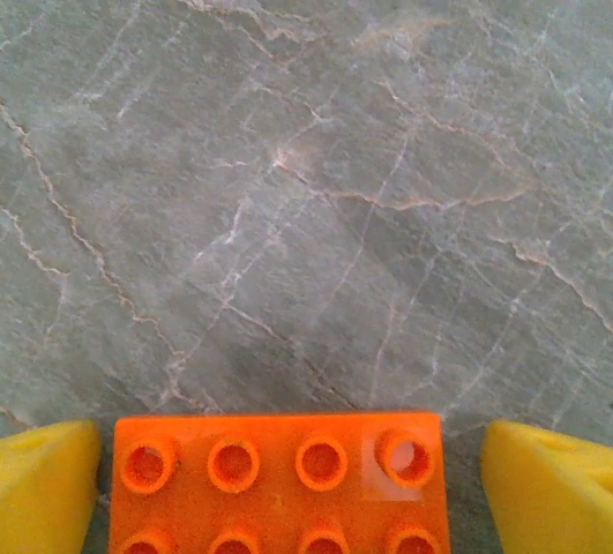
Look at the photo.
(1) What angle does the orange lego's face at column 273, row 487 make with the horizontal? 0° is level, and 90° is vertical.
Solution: 1 degree.
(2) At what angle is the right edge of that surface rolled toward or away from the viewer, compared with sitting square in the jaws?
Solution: 0 degrees.
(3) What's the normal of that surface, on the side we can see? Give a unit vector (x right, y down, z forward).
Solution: (0.03, -0.21, -0.98)
